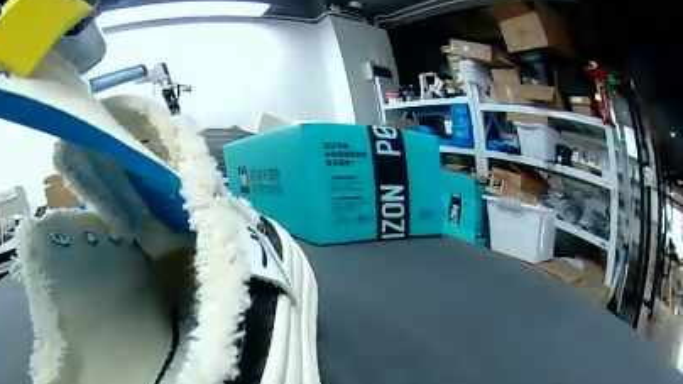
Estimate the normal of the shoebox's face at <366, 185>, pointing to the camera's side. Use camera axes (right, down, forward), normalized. x=0.54, y=0.06, z=-0.84
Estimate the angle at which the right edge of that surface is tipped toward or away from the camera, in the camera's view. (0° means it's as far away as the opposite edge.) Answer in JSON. {"direction": "away", "degrees": 36}
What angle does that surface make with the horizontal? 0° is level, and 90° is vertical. 89 degrees
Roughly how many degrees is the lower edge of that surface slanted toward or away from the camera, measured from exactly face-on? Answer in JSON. {"direction": "away", "degrees": 4}
